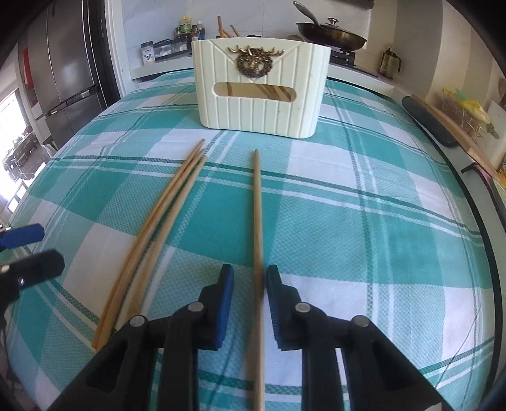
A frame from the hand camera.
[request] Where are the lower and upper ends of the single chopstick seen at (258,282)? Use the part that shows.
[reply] (257,410) and (256,149)
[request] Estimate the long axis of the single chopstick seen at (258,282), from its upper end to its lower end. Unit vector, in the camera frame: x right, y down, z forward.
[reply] [0.00, 0.77, -0.63]
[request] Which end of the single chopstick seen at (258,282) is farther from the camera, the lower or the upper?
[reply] The upper end.
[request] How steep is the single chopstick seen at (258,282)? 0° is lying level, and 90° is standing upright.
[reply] 0 deg.
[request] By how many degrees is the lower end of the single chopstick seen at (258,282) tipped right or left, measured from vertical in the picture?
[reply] 0 deg.
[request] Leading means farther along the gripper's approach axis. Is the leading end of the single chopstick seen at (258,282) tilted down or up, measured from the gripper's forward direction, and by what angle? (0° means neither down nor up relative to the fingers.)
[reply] 40 deg up.
